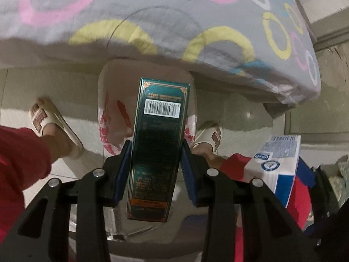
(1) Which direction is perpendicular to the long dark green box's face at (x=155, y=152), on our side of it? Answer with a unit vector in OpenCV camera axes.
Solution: x=0.15, y=0.09, z=-0.98
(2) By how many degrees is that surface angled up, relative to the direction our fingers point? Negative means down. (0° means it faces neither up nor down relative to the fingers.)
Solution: 20
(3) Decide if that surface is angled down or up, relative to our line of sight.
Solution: down
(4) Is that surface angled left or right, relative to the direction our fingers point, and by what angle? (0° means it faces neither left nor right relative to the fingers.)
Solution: 1 deg right
